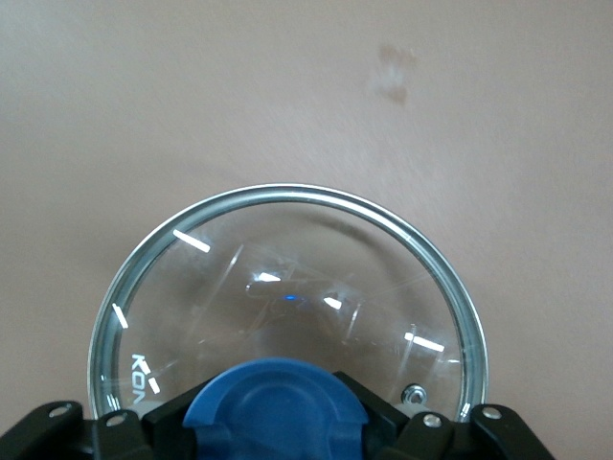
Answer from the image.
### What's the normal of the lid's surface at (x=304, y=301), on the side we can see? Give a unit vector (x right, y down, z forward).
x=0.01, y=-0.02, z=-1.00

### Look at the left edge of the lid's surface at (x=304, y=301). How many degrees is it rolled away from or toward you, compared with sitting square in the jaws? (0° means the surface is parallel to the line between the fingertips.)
toward me by 1°

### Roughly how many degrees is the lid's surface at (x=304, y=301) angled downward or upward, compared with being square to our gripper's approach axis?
upward by 6°

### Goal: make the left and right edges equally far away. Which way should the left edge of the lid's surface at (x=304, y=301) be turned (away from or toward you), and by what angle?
0°

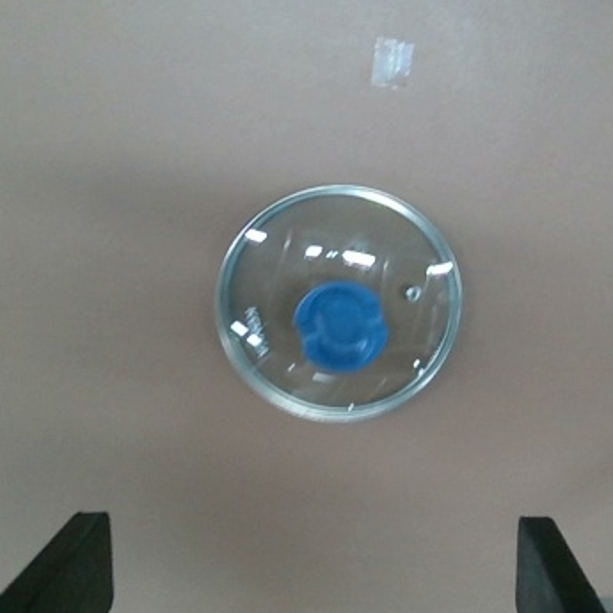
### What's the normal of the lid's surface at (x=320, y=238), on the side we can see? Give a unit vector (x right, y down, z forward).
x=-0.04, y=0.30, z=-0.95

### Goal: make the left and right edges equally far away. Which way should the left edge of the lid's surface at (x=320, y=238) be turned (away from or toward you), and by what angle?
turn it toward me by 1°

